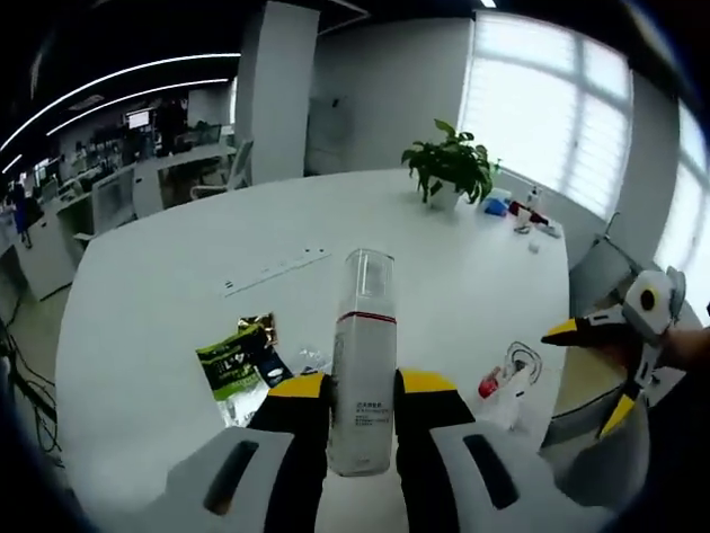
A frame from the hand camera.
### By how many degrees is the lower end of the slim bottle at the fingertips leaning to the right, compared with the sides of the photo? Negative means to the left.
-3

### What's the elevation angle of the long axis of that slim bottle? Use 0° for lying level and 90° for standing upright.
25°

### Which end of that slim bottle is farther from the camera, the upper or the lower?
Upper

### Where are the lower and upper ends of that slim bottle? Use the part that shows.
(357, 477) and (370, 249)

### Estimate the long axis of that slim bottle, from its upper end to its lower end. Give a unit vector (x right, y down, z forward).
(-0.06, 0.87, -0.50)

